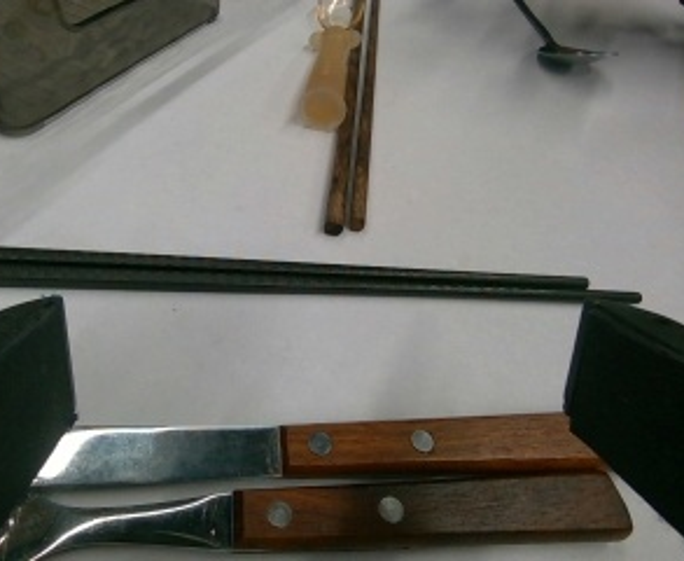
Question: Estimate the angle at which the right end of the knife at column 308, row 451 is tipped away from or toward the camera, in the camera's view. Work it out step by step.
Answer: Ends: right column 596, row 442; left column 36, row 458
Axis, left to right (right, down, forward): (0.98, -0.01, 0.18)
Result: Away by 8 deg

